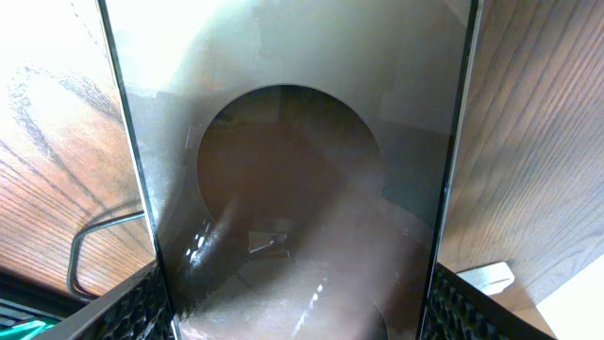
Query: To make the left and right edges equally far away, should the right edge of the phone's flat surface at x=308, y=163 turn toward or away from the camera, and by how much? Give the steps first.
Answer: Normal (right, down, forward): [-0.03, 0.33, -0.94]
Result: Turn it away from the camera by 1 degree.
